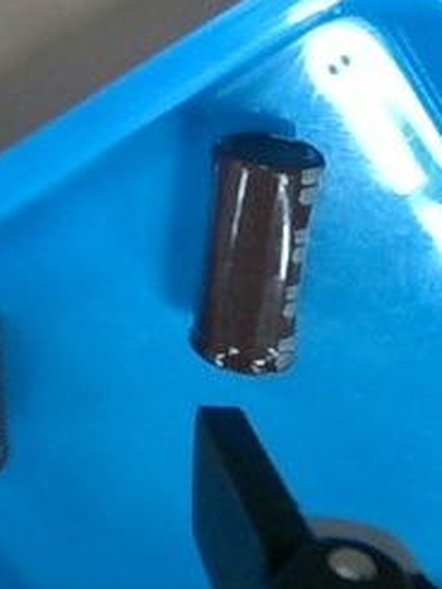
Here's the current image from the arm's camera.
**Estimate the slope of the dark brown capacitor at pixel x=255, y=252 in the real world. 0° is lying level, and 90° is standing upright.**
0°

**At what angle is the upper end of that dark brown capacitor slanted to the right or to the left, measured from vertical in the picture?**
8° to the right

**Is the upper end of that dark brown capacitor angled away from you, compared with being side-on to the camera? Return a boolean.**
False

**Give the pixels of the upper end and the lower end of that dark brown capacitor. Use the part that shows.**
x=271, y=135 and x=238, y=372

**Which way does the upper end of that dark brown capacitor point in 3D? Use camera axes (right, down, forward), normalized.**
[0.13, -0.88, -0.45]

